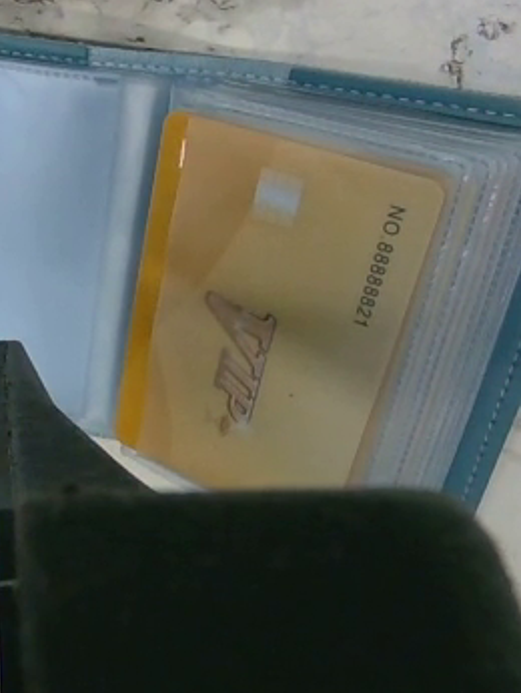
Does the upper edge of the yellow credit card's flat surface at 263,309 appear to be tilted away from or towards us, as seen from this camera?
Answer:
Towards
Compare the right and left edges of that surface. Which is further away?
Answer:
Left
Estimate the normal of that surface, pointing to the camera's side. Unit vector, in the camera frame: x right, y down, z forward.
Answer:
x=-0.38, y=0.41, z=-0.83
